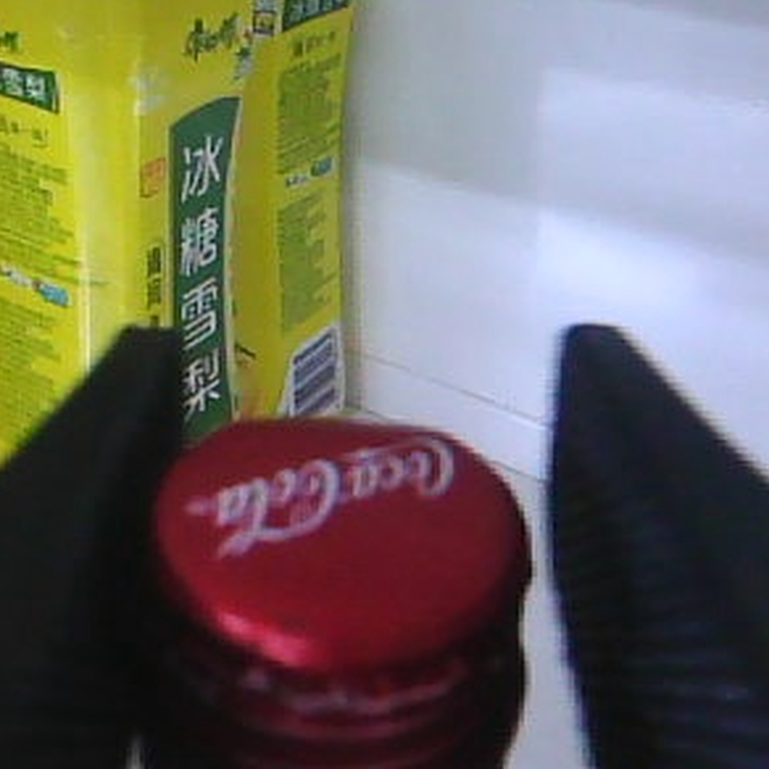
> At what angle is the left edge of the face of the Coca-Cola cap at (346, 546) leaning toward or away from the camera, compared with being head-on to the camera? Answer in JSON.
{"direction": "toward", "degrees": 4}
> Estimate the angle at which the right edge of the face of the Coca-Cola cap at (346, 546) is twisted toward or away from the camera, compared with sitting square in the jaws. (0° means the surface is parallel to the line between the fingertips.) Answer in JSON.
{"direction": "away", "degrees": 2}
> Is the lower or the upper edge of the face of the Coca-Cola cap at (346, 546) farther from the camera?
the upper edge
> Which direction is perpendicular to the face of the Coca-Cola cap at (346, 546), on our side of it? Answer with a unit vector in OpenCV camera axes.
[0.07, -0.75, -0.66]
